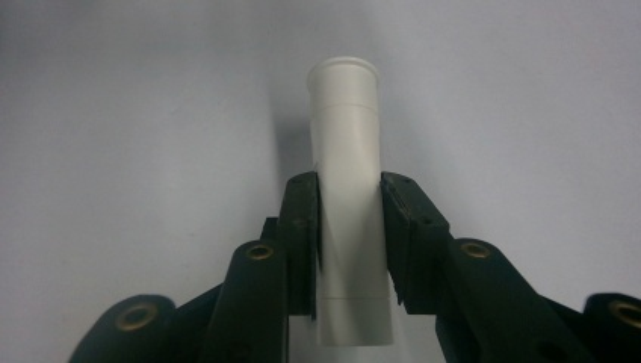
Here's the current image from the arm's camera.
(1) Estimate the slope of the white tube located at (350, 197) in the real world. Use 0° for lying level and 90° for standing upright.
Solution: 4 degrees
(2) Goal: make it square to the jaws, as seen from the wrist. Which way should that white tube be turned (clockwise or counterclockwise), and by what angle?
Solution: turn it clockwise by 2 degrees
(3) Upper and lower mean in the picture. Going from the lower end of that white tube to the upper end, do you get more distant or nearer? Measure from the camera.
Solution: more distant
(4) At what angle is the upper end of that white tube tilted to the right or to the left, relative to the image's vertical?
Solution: to the left by 4 degrees
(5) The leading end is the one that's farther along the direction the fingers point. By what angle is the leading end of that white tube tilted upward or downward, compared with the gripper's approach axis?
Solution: upward by 52 degrees
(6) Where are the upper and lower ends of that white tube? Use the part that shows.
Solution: (341, 57) and (359, 344)
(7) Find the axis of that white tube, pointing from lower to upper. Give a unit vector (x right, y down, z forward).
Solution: [-0.03, -0.94, 0.35]
